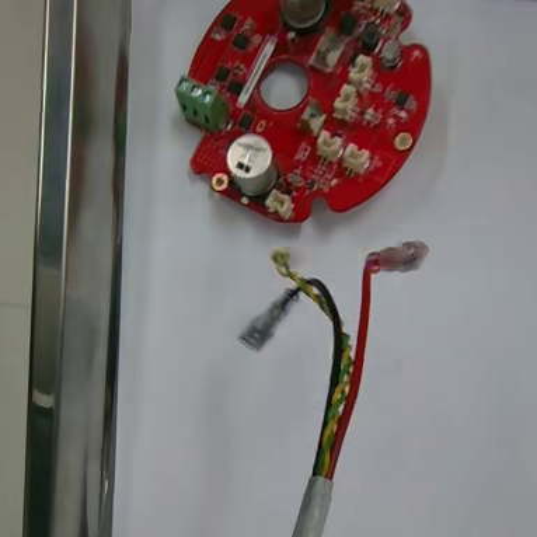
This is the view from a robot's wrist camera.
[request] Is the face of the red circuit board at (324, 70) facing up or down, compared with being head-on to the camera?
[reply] Up
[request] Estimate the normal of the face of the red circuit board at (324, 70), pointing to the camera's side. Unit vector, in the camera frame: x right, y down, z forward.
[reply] (-0.17, -0.26, -0.95)
